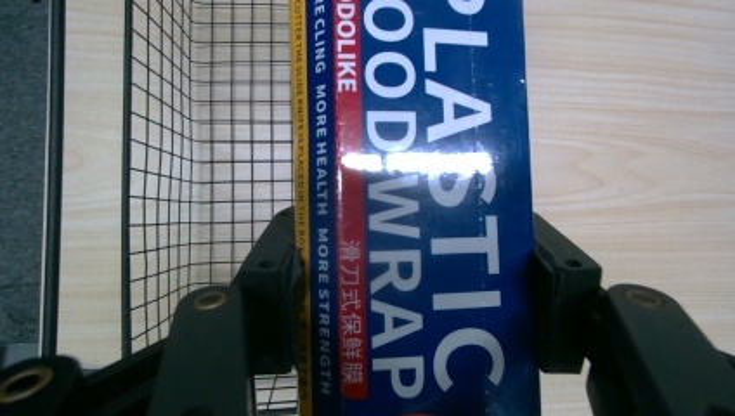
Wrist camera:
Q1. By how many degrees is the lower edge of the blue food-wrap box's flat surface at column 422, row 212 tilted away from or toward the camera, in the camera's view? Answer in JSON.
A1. {"direction": "toward", "degrees": 4}

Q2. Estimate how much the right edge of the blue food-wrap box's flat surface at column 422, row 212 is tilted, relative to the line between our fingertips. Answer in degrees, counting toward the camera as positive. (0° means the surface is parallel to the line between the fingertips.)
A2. -8

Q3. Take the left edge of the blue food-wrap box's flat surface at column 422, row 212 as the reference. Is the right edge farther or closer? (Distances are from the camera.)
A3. Farther.

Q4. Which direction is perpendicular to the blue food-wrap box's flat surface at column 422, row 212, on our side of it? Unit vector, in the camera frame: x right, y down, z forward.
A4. x=0.14, y=-0.08, z=-0.99

